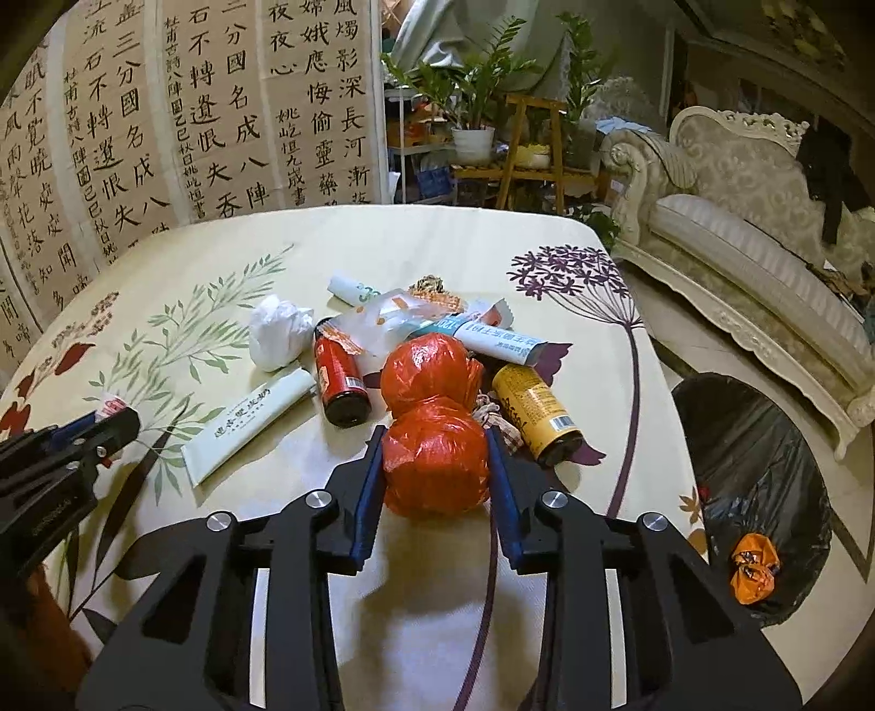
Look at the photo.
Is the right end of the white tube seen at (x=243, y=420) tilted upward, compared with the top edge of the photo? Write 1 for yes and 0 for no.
1
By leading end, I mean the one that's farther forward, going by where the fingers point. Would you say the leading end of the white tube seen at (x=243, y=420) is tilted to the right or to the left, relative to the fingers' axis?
Right.
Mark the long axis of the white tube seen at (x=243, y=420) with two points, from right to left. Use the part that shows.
(x=308, y=370) and (x=181, y=472)
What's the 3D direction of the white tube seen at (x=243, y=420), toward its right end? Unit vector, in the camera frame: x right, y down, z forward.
x=0.70, y=-0.57, z=0.44
